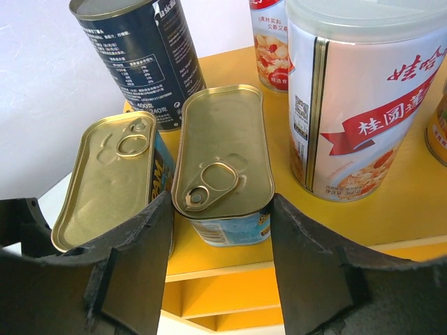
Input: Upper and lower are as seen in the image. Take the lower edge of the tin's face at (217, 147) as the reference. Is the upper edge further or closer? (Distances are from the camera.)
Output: Further
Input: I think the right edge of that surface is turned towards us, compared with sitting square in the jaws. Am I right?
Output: Yes
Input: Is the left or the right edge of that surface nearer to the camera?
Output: The right edge
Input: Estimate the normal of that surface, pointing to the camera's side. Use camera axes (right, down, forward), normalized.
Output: [-0.17, -0.56, -0.81]
